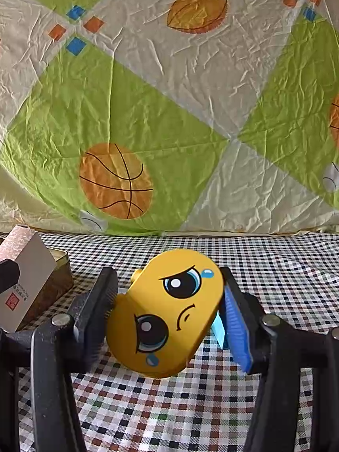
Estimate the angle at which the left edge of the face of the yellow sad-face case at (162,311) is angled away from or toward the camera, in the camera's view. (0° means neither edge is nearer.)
Away by 5 degrees.

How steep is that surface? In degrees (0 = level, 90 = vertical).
34 degrees.

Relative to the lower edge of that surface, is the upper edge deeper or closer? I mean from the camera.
Deeper.

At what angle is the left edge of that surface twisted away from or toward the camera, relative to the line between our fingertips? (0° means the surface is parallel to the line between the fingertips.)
Away by 5 degrees.

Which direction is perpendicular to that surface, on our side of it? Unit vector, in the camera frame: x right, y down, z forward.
(-0.06, -0.61, -0.79)

